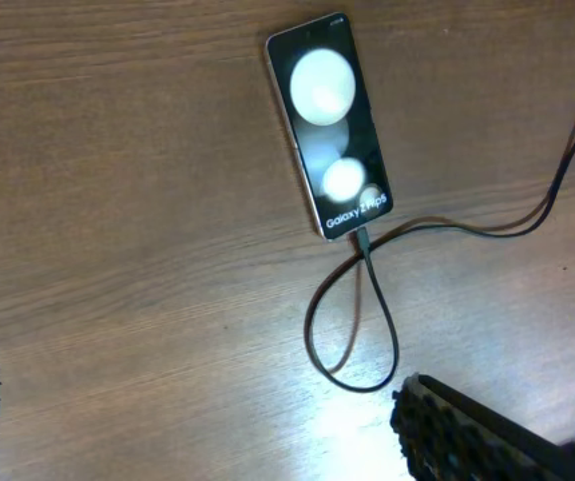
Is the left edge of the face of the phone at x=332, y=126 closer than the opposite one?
Yes
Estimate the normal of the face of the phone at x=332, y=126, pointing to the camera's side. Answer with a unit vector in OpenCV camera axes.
[0.45, 0.19, -0.87]
